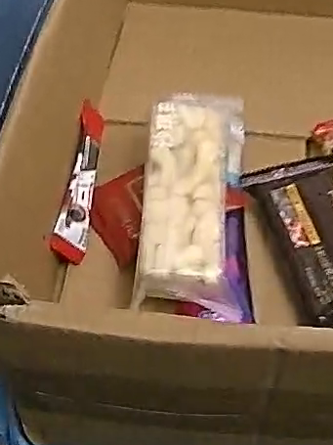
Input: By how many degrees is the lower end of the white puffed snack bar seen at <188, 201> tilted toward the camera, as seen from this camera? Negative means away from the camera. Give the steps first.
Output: Ends: lower <176, 307>; upper <200, 95>
Axis, upper to lower (right, down, forward): (-0.11, 0.84, -0.53)
Result: 35
